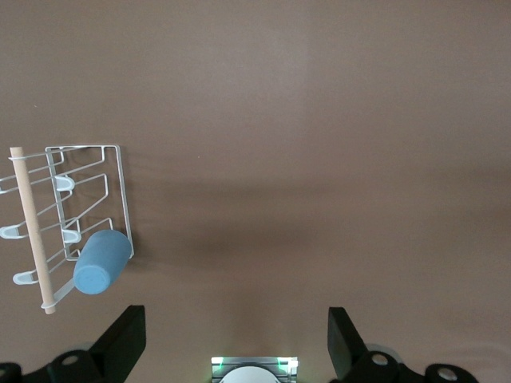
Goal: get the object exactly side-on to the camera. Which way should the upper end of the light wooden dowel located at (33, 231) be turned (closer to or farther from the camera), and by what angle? turn it 18 degrees farther from the camera
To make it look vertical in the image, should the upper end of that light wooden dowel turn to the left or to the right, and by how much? turn it 12 degrees right
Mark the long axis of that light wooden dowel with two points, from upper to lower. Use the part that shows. (16, 147) and (51, 313)
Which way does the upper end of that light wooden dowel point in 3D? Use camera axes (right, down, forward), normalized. (-0.02, -0.97, -0.24)
